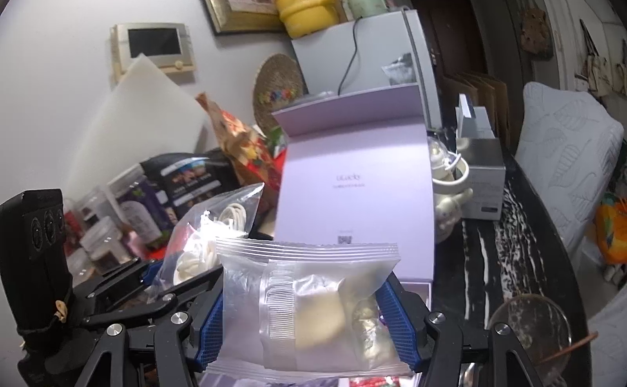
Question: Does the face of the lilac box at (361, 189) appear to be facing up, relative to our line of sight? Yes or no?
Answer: yes

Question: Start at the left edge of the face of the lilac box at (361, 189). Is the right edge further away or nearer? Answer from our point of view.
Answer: nearer

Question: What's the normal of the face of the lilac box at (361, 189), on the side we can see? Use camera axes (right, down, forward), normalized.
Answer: x=-0.45, y=-0.33, z=-0.83

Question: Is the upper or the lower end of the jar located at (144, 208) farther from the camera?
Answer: lower

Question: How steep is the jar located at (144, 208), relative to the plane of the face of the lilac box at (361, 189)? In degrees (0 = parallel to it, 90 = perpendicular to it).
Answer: 50°

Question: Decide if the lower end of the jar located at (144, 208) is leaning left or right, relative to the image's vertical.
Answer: right

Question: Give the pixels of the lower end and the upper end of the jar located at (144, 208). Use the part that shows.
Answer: (166, 244) and (124, 171)

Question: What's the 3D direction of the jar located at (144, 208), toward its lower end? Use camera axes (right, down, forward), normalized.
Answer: x=0.29, y=0.86, z=0.42

